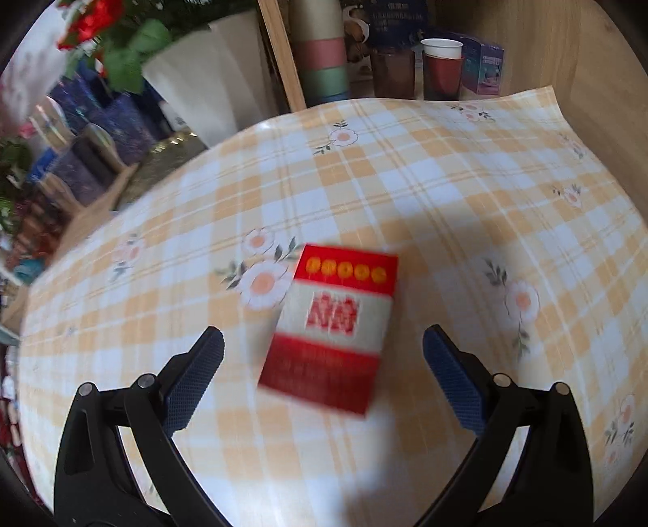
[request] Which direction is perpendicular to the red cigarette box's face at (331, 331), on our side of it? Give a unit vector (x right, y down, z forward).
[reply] [-0.15, -0.49, -0.86]
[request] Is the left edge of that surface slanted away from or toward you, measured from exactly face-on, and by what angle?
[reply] 7 deg away from me
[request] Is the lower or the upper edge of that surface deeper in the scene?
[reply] The upper edge
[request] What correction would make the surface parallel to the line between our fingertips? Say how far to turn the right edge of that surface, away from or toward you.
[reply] Turn it 9 deg away from me
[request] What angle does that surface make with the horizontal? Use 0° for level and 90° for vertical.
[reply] 2 deg
